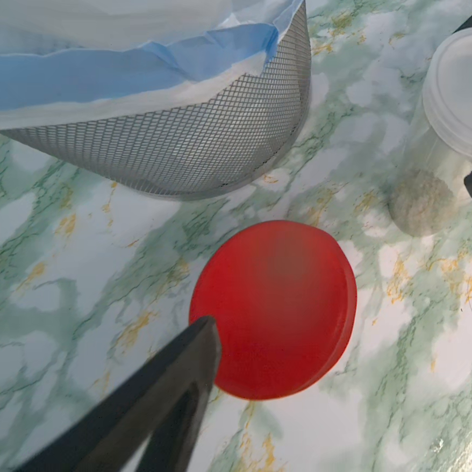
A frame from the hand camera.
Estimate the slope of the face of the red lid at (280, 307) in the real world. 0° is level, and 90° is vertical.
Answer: 1 degree
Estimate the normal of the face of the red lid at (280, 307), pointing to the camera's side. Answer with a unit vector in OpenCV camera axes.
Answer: (-0.24, -0.16, -0.96)
